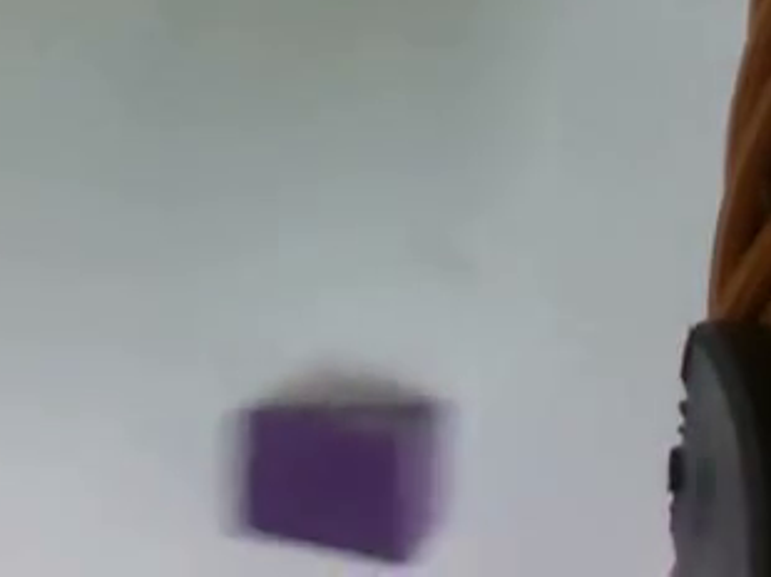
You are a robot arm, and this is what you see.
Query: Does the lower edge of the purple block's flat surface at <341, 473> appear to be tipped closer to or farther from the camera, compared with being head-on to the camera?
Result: farther
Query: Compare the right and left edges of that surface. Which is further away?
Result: right
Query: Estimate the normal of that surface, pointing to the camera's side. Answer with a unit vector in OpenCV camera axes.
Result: [0.51, 0.15, -0.84]
